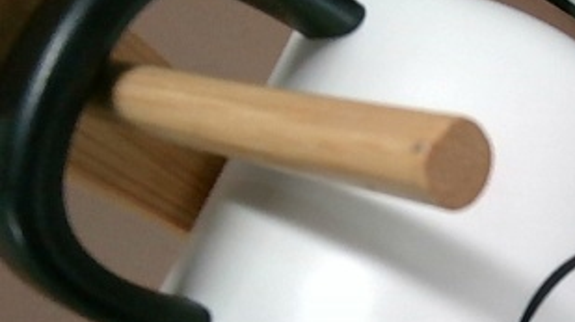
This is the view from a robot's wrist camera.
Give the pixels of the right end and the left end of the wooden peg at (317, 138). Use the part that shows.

(489, 172) and (111, 97)

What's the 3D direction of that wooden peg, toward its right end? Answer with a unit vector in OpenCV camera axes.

(0.60, 0.13, -0.79)

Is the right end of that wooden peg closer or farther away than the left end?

Closer

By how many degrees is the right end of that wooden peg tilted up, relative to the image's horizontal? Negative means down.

-11

